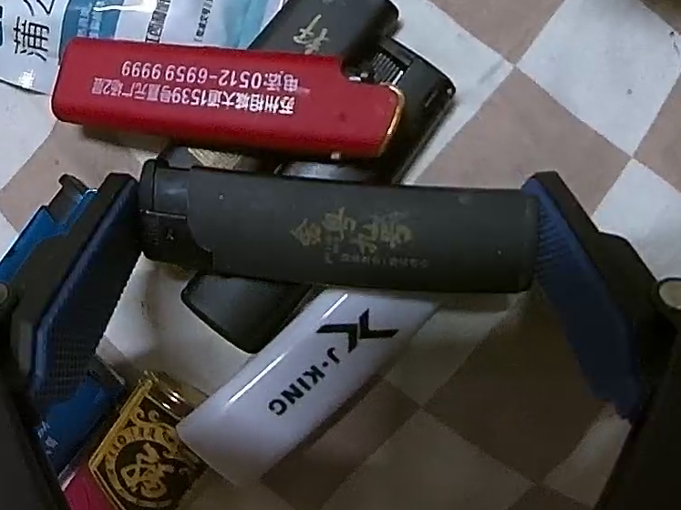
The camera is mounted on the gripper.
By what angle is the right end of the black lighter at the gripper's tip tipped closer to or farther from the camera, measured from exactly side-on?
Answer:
Closer by 4°.
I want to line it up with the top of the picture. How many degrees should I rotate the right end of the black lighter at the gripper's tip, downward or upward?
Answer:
Turn it up by 6°.
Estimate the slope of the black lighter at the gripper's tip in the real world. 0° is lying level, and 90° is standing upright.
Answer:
3°.
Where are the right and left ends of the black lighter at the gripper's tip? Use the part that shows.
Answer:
539,247 and 134,206
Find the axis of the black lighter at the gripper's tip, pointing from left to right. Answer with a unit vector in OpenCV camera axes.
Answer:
[0.99, 0.11, -0.05]
